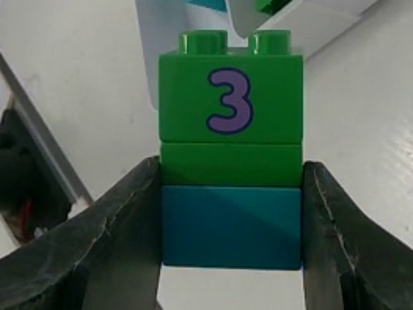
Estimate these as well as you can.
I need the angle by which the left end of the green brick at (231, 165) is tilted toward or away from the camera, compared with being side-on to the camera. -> 4 degrees away
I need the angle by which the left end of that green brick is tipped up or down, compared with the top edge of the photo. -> 2 degrees up
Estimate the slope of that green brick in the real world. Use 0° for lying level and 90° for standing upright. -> 48 degrees
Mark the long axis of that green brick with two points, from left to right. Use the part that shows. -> (160, 162) and (302, 168)
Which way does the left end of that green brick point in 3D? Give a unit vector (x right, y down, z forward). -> [-0.99, -0.04, 0.11]
